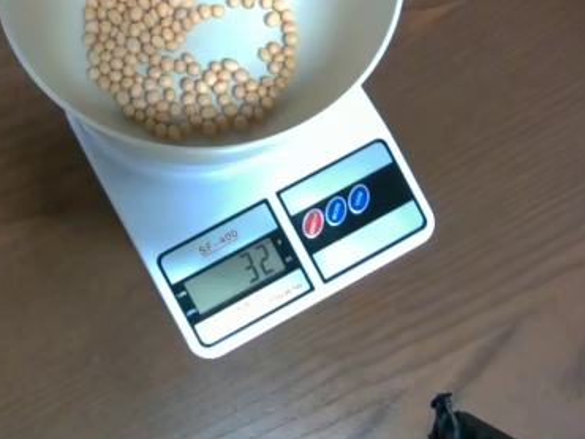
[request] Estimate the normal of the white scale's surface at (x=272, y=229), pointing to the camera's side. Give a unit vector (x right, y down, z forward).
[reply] (0.24, -0.13, -0.96)
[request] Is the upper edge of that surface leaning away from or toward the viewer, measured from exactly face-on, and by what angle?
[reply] 7° away
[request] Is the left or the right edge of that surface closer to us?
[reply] left
